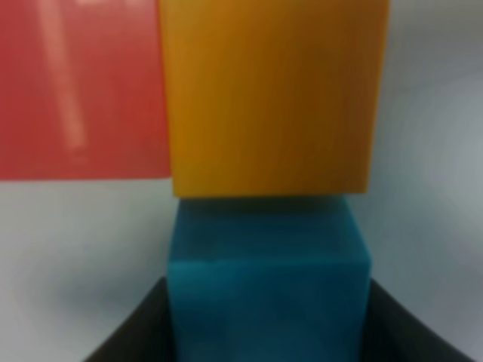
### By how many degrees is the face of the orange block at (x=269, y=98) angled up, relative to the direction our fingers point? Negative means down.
4

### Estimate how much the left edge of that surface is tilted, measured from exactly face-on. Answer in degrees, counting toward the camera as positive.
7

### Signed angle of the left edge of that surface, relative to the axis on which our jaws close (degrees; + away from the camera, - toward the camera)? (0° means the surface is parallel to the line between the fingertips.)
-3

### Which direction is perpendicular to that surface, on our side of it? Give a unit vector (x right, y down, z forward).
(0.06, 0.30, -0.95)

